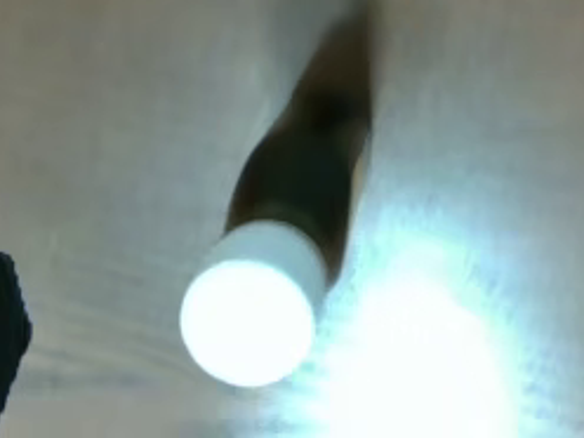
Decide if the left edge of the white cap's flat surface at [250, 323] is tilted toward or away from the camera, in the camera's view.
away

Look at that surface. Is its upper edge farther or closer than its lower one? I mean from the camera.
closer

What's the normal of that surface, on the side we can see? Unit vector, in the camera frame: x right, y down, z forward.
(-0.18, 0.36, -0.92)

